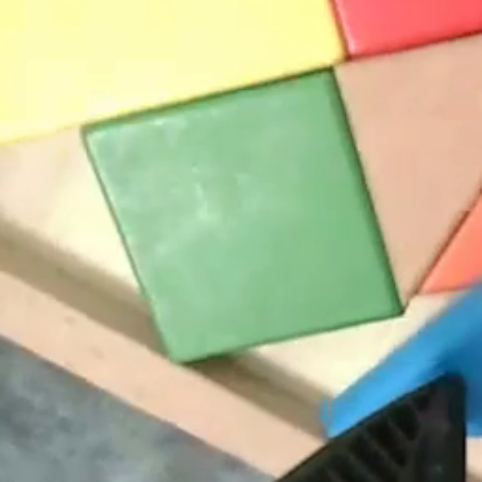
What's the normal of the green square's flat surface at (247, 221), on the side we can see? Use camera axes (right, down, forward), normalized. [-0.33, 0.27, -0.91]
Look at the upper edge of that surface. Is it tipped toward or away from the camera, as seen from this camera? Toward.
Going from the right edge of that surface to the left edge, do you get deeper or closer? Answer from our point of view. Deeper.
